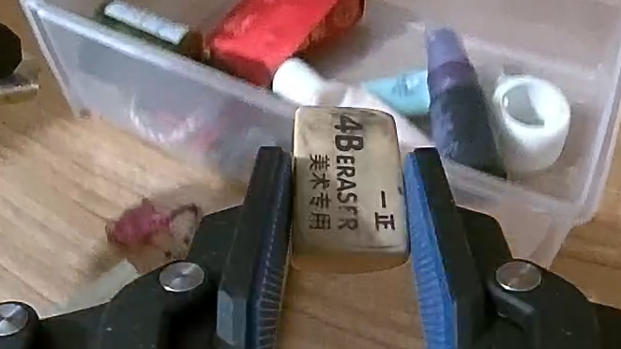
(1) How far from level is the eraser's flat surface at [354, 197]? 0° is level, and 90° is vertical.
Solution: 16°.
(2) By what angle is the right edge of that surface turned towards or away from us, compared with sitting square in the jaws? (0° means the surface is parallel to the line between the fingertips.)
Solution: 1° away from us.
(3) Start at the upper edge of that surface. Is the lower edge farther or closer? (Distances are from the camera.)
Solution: Closer.
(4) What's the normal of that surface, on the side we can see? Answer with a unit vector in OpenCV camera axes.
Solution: [-0.02, -0.39, -0.92]
